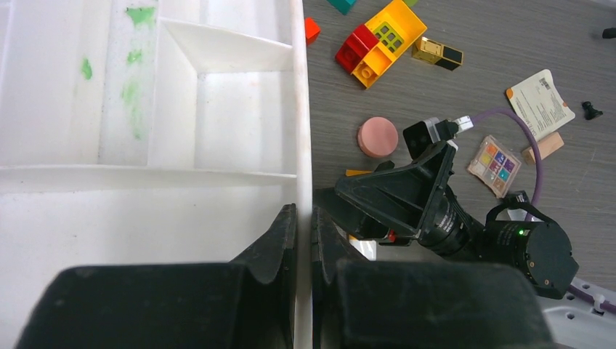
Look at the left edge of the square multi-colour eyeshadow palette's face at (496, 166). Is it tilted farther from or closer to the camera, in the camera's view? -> Closer to the camera
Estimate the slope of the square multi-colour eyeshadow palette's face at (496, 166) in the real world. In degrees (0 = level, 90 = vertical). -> 1°
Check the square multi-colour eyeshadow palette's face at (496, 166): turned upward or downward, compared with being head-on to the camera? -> Upward
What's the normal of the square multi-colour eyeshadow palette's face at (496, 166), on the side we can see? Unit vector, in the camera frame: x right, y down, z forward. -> [0.26, -0.16, -0.95]
